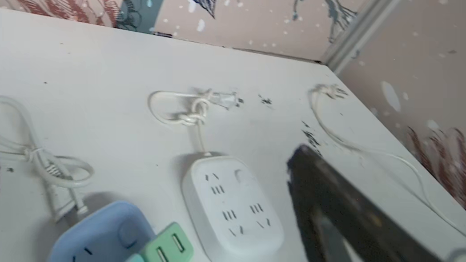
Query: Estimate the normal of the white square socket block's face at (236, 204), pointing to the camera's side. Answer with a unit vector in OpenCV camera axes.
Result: (0.51, -0.61, -0.60)
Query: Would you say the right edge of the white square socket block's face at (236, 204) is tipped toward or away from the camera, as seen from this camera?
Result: Away.
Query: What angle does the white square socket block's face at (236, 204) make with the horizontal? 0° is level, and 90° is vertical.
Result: 1°.
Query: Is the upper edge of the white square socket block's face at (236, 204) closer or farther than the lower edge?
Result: Farther.
